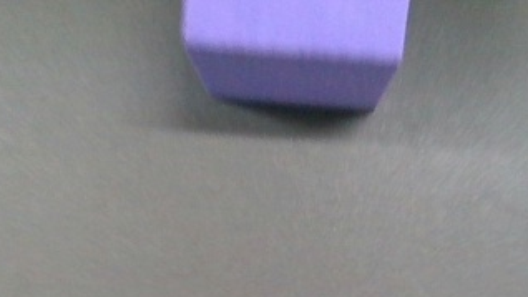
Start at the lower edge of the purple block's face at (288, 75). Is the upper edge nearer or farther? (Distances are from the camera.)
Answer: Nearer.
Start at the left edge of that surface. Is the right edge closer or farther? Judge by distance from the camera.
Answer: Closer.
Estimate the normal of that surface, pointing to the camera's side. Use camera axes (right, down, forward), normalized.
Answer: (-0.09, 0.97, -0.21)
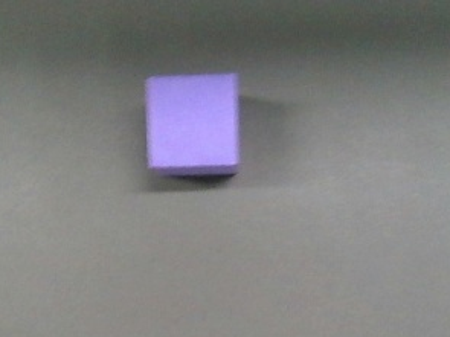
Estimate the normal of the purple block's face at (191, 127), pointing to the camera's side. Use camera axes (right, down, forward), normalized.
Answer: (0.01, -0.13, -0.99)
